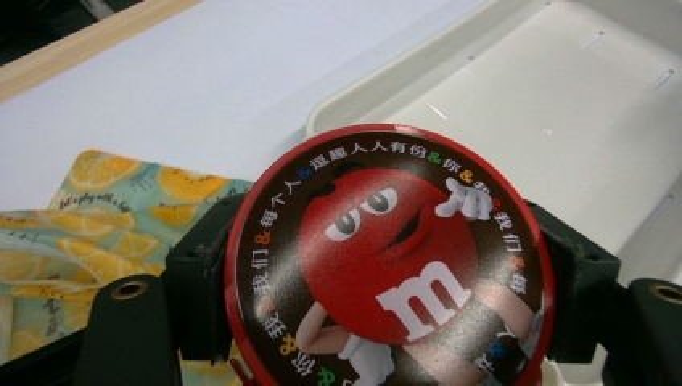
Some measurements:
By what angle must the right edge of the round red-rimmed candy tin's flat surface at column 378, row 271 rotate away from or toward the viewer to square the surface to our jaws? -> Turn it 2° toward the viewer.
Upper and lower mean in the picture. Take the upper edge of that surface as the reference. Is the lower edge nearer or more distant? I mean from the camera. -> Nearer.
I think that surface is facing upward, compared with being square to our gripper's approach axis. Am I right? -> Yes.
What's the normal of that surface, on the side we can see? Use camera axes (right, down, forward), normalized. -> [0.04, -0.37, -0.93]
